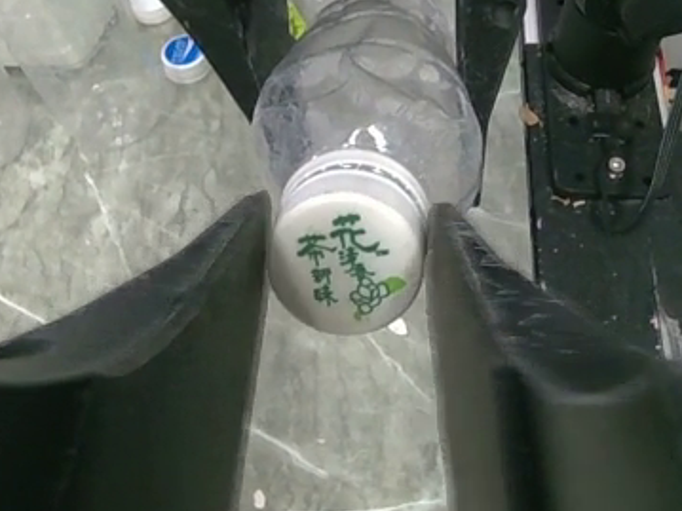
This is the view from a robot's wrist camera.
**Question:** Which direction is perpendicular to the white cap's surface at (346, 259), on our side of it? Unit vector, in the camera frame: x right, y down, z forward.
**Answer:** [-0.08, 0.49, -0.87]

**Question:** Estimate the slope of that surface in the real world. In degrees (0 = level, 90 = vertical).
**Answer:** 54°

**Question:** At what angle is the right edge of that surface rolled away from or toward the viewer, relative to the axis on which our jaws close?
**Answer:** 1° toward the viewer

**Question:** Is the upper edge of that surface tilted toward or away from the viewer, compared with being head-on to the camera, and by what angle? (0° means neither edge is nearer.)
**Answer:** 30° toward the viewer

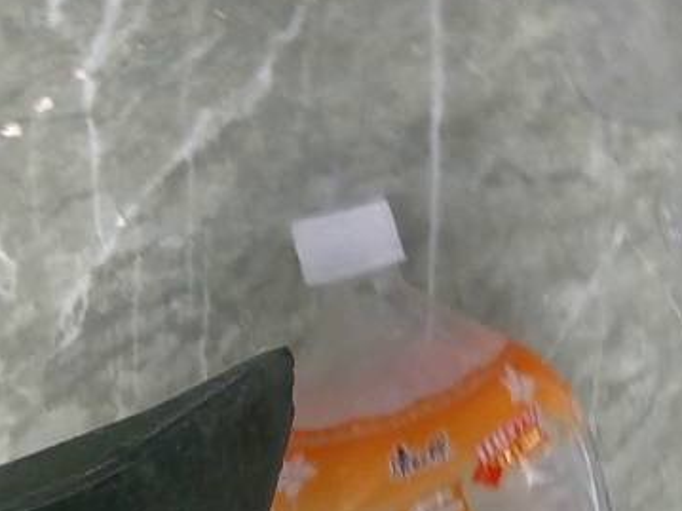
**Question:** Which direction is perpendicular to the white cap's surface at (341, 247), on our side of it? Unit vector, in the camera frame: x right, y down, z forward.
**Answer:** [0.32, 0.05, -0.95]

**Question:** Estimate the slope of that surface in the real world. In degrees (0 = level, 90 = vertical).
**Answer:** 4°

